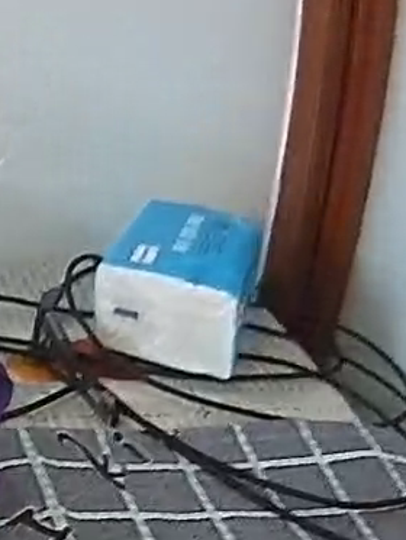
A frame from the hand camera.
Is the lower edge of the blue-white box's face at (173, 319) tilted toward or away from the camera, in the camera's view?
away from the camera
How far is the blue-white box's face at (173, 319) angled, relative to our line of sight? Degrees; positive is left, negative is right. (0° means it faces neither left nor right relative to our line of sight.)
12
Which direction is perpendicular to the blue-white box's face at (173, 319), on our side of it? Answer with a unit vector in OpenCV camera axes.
(-0.16, 0.30, -0.94)
